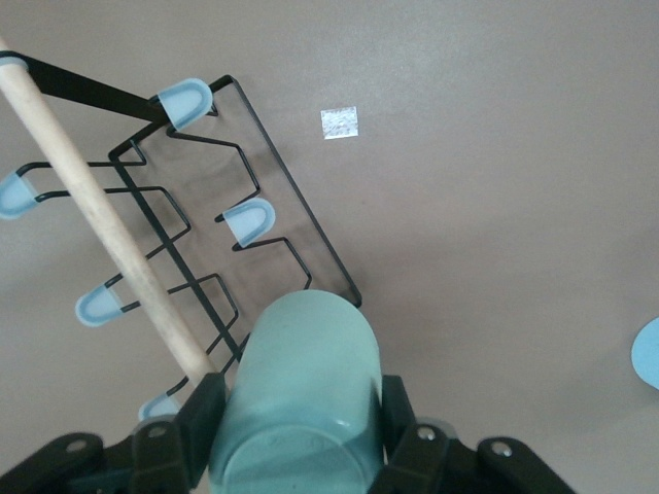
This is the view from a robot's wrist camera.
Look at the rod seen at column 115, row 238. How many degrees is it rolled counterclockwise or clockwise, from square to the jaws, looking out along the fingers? 29° counterclockwise
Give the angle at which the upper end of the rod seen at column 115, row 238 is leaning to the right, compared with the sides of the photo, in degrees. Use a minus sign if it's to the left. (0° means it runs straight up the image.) -33
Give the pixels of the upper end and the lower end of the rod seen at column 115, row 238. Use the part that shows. column 0, row 61 and column 205, row 378
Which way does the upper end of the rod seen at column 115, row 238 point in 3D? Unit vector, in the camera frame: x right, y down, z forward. [-0.50, -0.86, -0.10]
